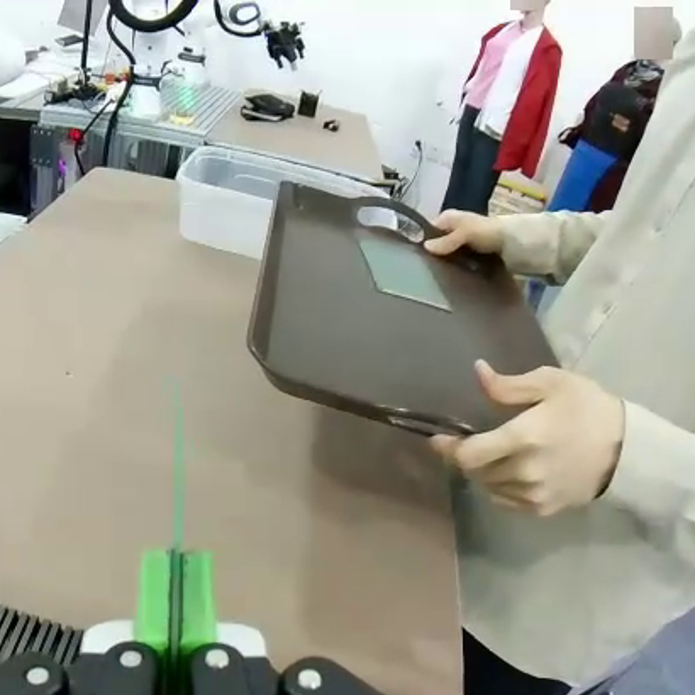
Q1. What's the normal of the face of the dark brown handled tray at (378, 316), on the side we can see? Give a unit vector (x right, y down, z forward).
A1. [0.33, -0.81, -0.49]

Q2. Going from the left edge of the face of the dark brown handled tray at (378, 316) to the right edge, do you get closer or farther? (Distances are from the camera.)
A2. Farther

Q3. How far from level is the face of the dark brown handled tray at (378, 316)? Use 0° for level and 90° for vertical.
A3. 1°

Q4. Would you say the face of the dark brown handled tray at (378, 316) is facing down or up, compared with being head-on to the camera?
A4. Up

